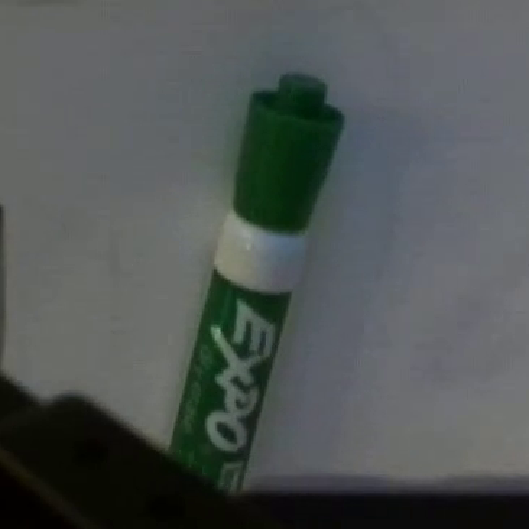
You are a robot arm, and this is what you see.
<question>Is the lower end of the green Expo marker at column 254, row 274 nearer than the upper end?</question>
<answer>Nope.</answer>
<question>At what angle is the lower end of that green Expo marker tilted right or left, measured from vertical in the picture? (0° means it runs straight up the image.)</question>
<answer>Left by 14°.</answer>
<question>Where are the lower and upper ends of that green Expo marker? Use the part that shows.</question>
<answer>column 202, row 483 and column 303, row 75</answer>
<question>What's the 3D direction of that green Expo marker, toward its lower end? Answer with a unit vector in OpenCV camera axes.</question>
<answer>x=-0.23, y=0.89, z=0.38</answer>
